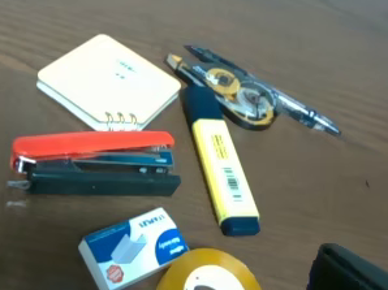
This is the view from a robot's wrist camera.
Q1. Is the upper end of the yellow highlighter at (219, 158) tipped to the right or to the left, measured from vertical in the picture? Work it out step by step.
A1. Ends: upper (195, 84); lower (245, 236)
Result: To the left

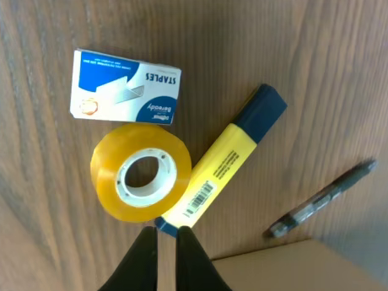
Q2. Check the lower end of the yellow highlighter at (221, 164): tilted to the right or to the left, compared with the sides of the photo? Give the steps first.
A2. Ends: lower (167, 235); upper (276, 90)
Result: To the left

